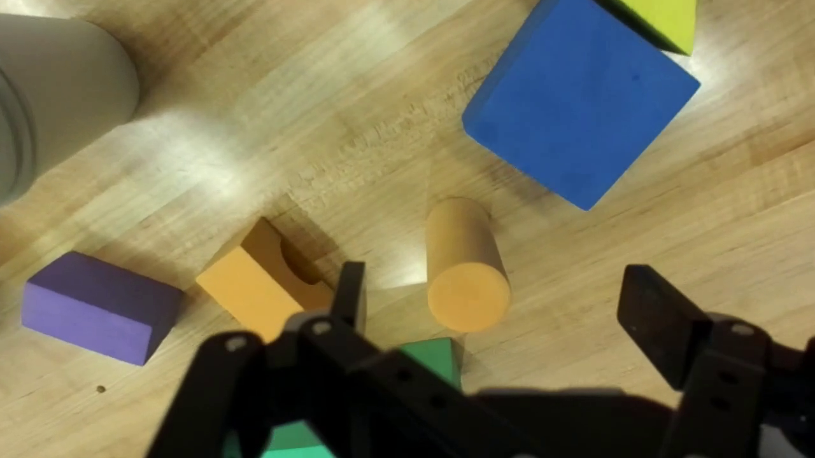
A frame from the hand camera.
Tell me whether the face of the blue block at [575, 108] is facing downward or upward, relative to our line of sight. Down
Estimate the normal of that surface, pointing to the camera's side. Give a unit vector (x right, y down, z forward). x=-0.08, y=0.44, z=-0.89
